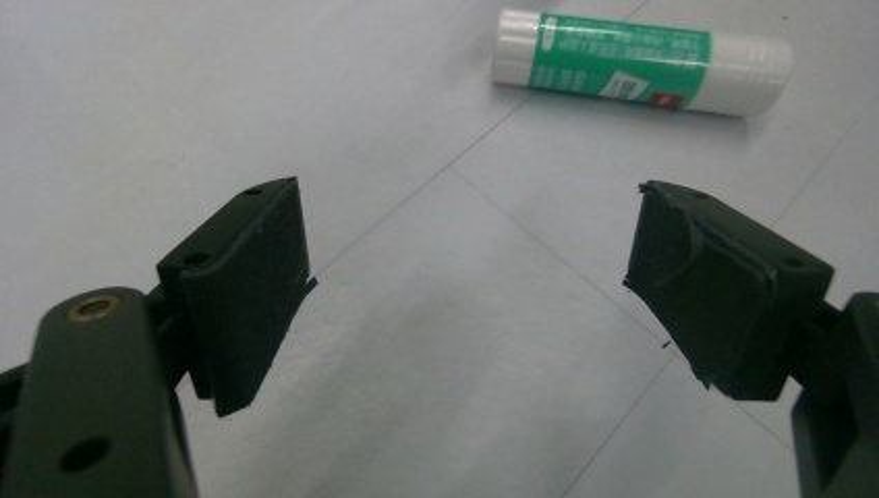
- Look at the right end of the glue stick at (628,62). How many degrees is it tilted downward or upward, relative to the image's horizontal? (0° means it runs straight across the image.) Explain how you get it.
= Ends: right (785,80); left (495,48)
Result: 6 degrees down
